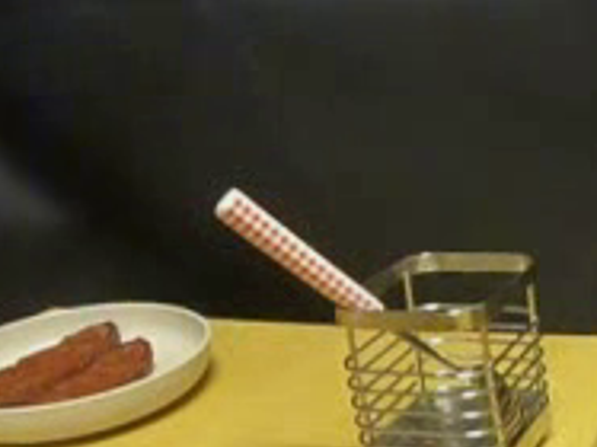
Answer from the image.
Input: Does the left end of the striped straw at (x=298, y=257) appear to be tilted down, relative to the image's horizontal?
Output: Nope
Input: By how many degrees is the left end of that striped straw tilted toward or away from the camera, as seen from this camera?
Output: Toward by 3°
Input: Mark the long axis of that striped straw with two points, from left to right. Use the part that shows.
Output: (x=222, y=199) and (x=375, y=314)
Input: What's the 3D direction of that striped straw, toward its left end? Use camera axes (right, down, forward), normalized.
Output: x=-0.77, y=-0.64, z=-0.03
